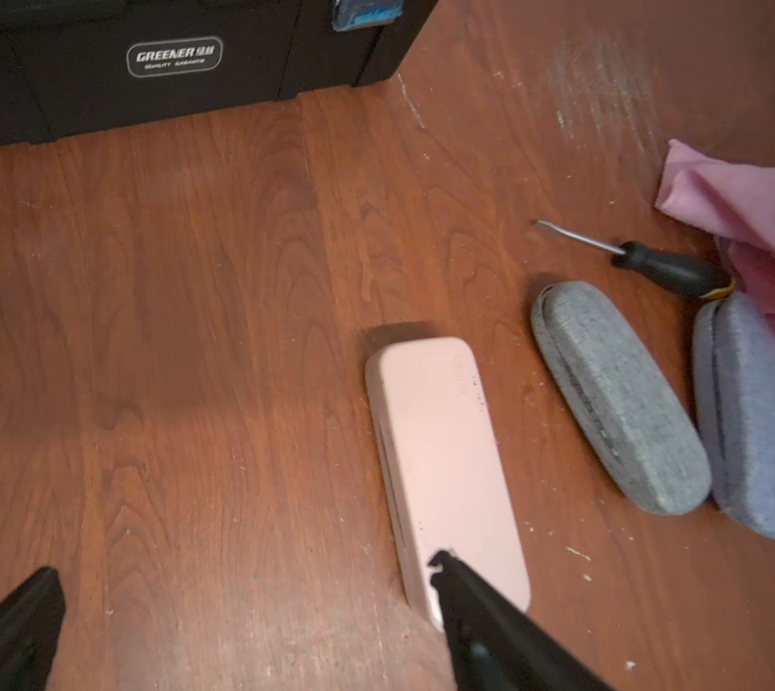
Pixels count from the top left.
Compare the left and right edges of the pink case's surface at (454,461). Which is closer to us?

the left edge

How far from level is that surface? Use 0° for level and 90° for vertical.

1 degree

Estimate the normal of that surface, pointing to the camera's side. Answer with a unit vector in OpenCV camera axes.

[0.43, -0.22, -0.87]

